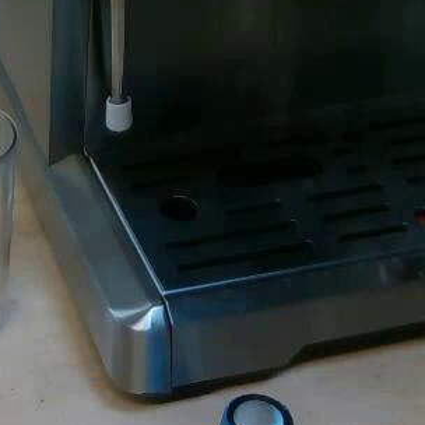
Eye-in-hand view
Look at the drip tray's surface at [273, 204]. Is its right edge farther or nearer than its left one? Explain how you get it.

Normal (right, down, forward): (0.15, -0.77, -0.62)
Result: farther

